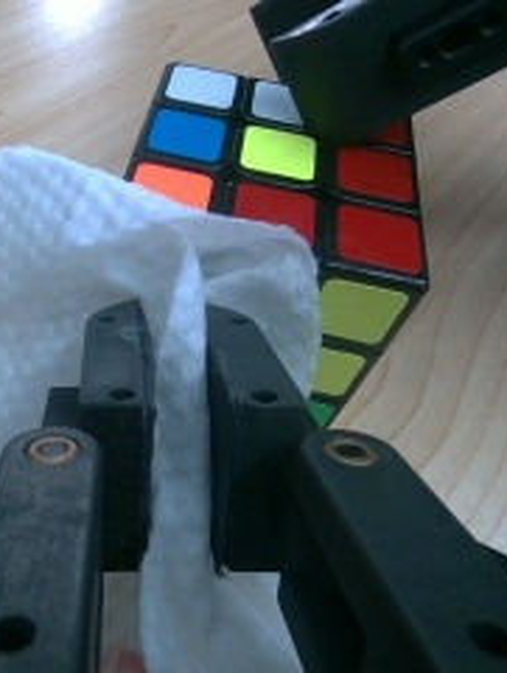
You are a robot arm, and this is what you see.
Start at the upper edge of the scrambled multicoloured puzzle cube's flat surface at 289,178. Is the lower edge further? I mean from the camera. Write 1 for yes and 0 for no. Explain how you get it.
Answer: Normal (right, down, forward): (0.24, -0.55, -0.80)
Result: 0
